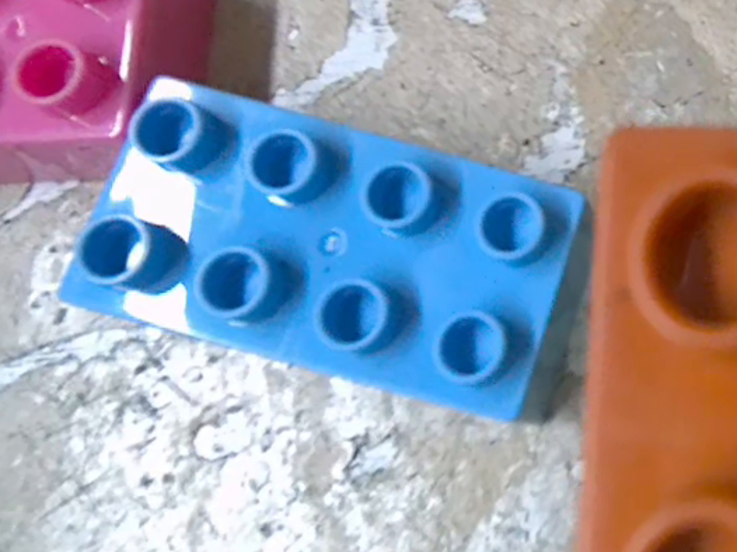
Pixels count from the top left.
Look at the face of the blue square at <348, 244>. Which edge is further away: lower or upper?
the upper edge
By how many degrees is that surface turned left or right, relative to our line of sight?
19° left
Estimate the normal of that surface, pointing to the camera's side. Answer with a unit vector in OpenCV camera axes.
x=-0.31, y=-0.19, z=-0.93
